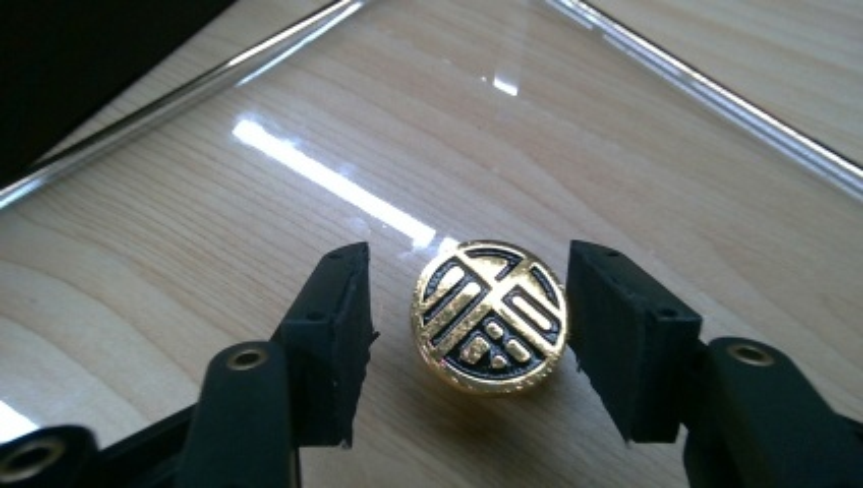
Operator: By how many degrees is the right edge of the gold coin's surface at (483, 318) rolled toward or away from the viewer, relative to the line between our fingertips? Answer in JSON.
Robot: {"direction": "none", "degrees": 0}
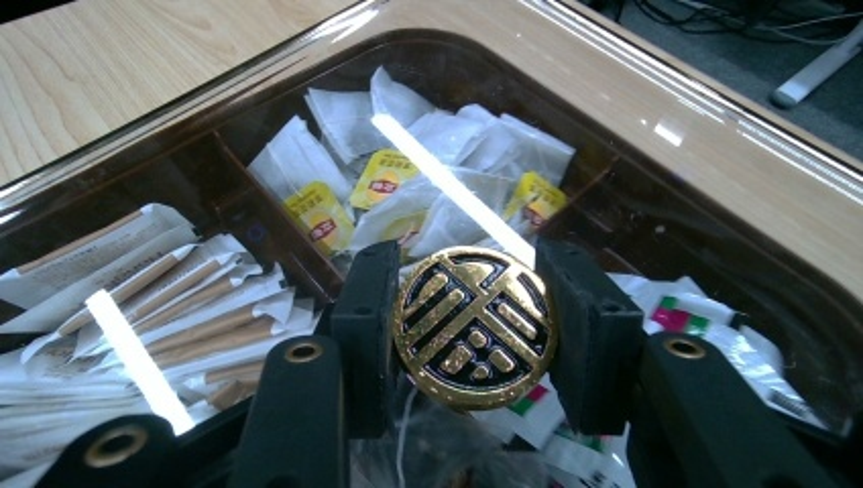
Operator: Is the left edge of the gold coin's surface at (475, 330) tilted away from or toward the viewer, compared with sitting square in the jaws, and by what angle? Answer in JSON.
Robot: {"direction": "away", "degrees": 6}
